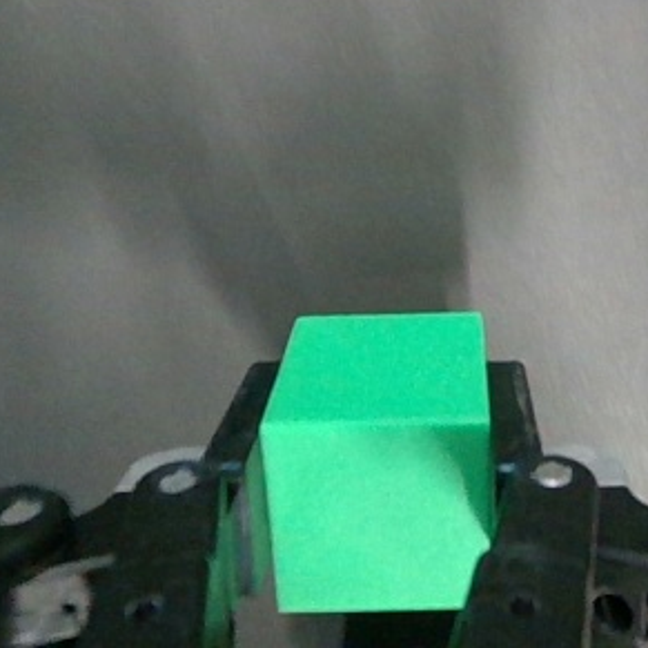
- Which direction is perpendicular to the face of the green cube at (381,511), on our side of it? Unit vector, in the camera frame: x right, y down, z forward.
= [-0.09, 0.42, -0.90]
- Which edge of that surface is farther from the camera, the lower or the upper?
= lower
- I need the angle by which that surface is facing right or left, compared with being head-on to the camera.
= 2° left
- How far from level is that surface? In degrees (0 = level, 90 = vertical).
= 2°
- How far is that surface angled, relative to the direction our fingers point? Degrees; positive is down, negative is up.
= 7
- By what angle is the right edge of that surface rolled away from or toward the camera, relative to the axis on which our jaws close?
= 2° away
